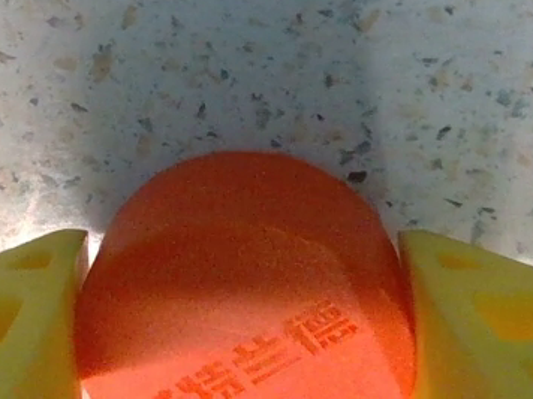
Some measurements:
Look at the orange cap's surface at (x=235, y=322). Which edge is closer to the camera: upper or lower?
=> the upper edge
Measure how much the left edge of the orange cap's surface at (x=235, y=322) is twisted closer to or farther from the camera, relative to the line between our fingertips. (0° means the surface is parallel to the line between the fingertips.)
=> farther from the camera by 2 degrees
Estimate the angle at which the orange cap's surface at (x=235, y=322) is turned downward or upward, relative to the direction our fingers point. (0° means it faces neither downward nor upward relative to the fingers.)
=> upward by 11 degrees
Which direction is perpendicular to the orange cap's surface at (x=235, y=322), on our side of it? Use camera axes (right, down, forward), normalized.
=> x=0.01, y=0.49, z=-0.87
